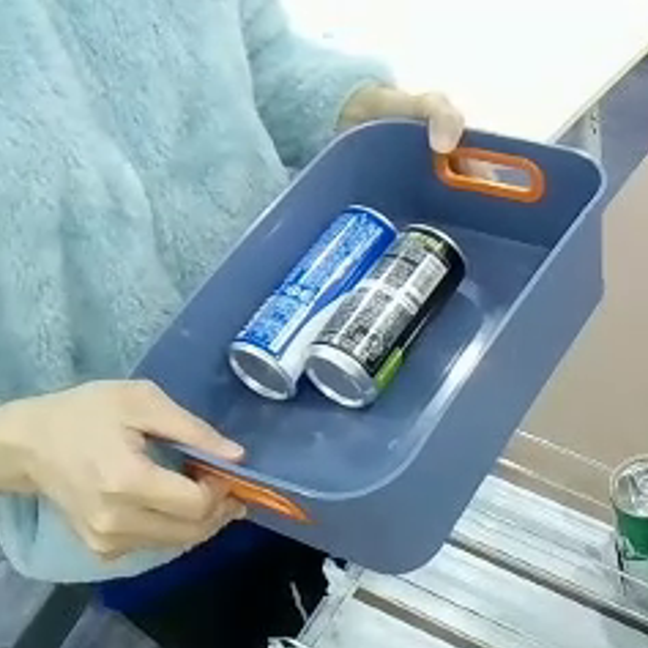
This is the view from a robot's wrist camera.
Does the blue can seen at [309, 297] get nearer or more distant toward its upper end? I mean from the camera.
More distant

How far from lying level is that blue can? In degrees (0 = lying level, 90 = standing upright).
6 degrees

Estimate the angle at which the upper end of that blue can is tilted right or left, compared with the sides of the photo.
36 degrees right

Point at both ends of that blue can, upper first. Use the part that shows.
[374, 209] and [247, 386]

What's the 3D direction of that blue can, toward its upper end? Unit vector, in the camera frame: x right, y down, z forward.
(0.52, -0.76, 0.39)

